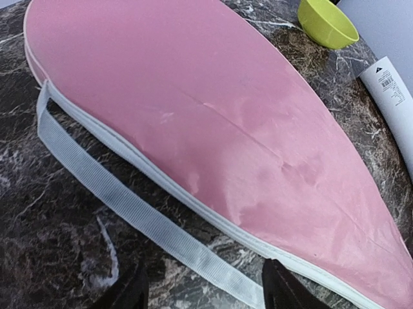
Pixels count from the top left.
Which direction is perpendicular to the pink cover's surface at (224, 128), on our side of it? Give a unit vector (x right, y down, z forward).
x=0.29, y=-0.32, z=-0.90

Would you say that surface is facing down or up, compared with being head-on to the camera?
up

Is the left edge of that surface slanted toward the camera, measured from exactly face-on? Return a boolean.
true

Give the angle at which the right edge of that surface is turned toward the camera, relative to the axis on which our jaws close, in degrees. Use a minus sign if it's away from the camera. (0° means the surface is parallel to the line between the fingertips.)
-17

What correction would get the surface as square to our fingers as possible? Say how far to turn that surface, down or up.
turn it 43° down

